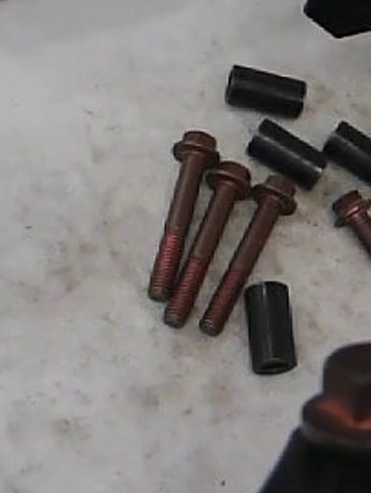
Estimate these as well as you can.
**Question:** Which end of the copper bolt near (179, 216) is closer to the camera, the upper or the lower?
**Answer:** the lower end

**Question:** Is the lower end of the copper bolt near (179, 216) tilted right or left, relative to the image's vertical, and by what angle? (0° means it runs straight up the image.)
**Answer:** 15° left

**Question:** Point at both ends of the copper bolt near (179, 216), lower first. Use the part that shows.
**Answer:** (156, 300) and (202, 132)

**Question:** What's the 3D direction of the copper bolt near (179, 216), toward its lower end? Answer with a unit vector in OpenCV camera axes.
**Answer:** x=-0.23, y=0.89, z=-0.40

